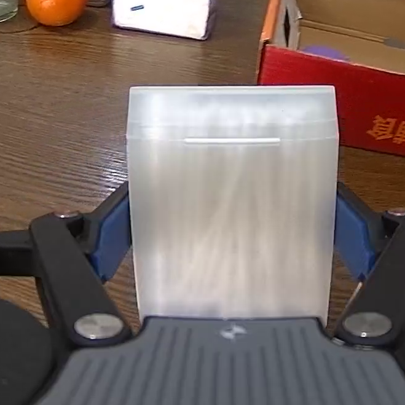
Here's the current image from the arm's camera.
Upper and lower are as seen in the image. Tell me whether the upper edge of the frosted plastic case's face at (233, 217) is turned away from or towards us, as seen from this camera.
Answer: towards
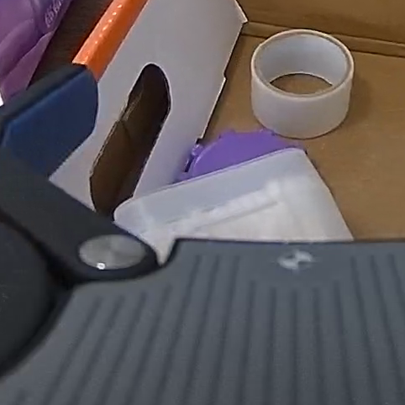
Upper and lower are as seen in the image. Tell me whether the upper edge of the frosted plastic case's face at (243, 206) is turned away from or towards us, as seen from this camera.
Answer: away
